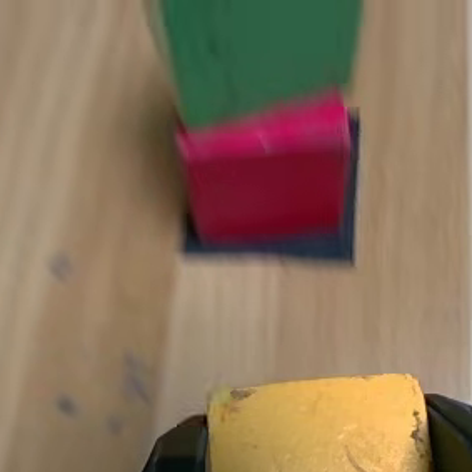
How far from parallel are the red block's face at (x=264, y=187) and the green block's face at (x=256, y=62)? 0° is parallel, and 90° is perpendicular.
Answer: 13°
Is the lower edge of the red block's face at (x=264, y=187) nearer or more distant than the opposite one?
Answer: more distant
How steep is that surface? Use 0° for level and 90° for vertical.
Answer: 89°
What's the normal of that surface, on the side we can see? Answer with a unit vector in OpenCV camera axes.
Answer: x=0.06, y=0.84, z=-0.54
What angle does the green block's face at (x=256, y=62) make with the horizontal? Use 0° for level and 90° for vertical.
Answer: 83°
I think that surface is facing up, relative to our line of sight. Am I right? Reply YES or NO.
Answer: NO
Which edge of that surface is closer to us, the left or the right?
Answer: the left edge
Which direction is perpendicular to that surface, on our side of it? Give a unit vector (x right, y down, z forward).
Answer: x=0.25, y=0.75, z=-0.62
